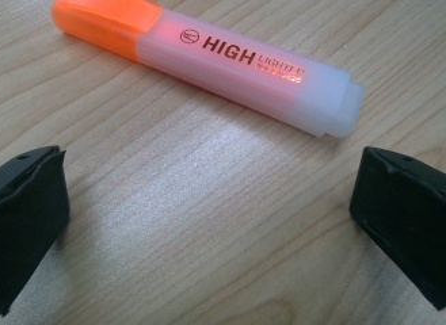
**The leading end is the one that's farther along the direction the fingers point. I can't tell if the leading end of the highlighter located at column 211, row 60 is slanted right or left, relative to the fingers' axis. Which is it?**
Left

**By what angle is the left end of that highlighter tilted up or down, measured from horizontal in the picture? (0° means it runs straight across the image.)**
20° up

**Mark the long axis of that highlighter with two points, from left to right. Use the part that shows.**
column 54, row 4 and column 360, row 114

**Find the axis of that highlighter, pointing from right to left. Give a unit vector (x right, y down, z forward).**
[-0.92, -0.39, 0.06]

